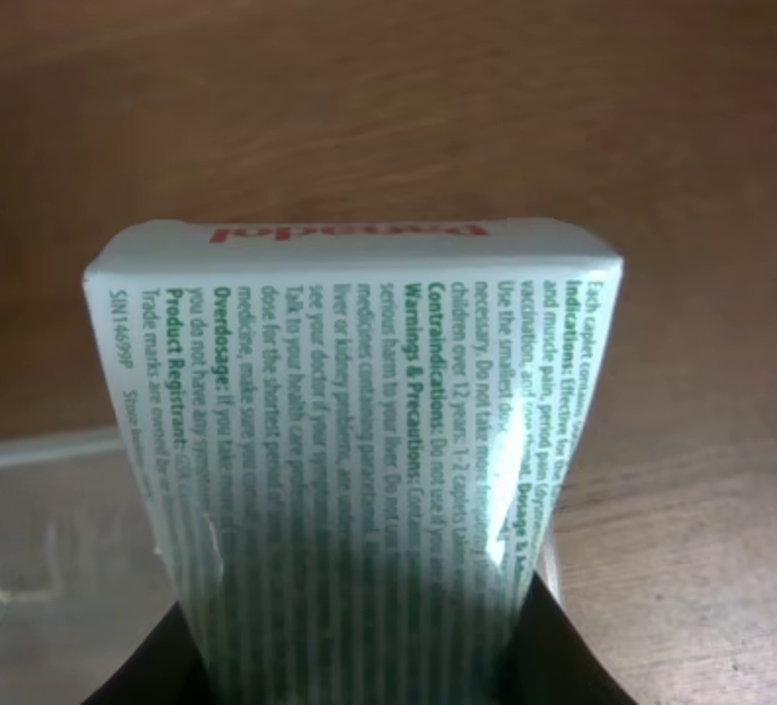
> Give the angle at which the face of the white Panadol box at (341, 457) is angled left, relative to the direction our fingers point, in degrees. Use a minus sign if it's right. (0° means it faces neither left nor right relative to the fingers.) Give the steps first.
Normal (right, down, forward): (0.07, 0.29, -0.96)
Fingers: (-0.08, -0.42, 0.91)
Result: 1
